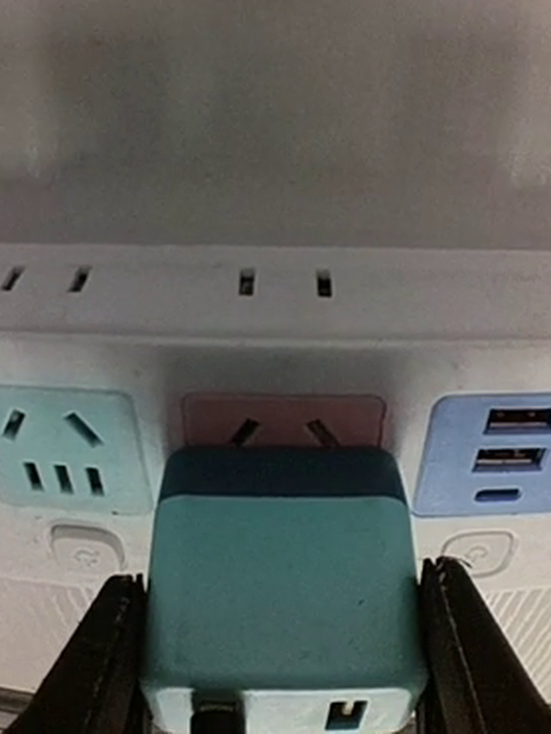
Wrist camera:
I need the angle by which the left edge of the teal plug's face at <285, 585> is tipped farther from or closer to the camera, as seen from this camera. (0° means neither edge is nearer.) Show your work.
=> Normal (right, down, forward): x=0.02, y=-0.76, z=-0.65
Result: closer to the camera by 2 deg
